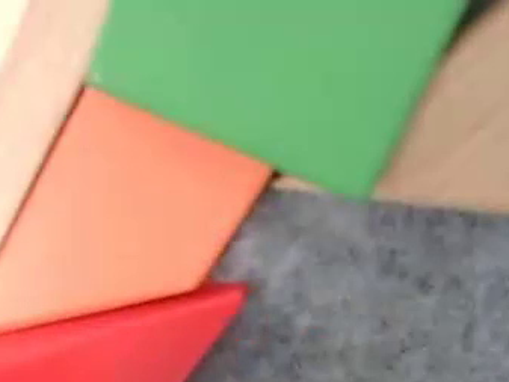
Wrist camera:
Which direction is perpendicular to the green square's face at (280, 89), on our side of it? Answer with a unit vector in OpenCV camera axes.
x=0.05, y=0.16, z=-0.99
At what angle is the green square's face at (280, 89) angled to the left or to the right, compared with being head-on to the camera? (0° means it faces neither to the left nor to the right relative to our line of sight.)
5 degrees right
